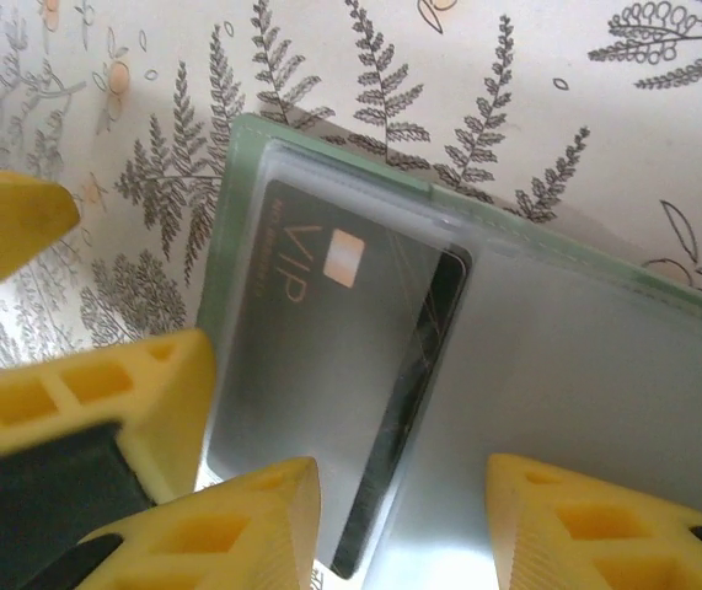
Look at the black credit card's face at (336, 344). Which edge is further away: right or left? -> the left edge
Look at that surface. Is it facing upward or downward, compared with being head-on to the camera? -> downward
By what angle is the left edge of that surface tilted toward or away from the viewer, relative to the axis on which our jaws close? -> 31° away from the viewer
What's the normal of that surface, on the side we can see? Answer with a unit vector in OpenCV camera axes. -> (-0.59, 0.08, -0.80)
